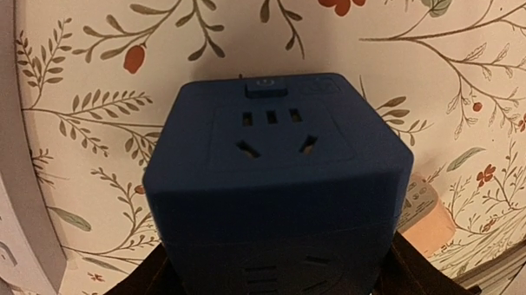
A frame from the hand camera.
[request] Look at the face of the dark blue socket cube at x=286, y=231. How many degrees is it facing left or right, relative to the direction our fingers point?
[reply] right by 6 deg
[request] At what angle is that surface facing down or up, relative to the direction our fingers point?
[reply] up by 4 deg
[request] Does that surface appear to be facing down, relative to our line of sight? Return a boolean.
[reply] true
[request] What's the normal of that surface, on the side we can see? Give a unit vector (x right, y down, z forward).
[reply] [0.07, 0.54, -0.84]
